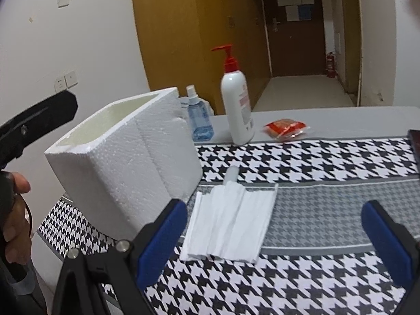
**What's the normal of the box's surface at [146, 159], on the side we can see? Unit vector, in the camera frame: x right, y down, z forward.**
(0.89, -0.02, -0.45)

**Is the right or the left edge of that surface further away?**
the right edge

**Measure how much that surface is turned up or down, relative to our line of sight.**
0°

